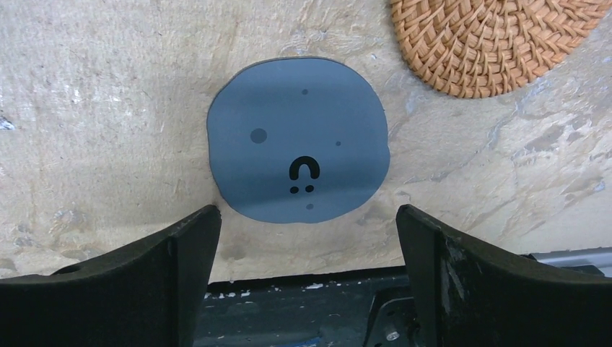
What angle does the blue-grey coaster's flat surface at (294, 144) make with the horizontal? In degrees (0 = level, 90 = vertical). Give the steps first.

Normal (right, down, forward): (0.19, 0.56, -0.81)
Up: (0.19, 0.53, -0.83)
Result: 2°

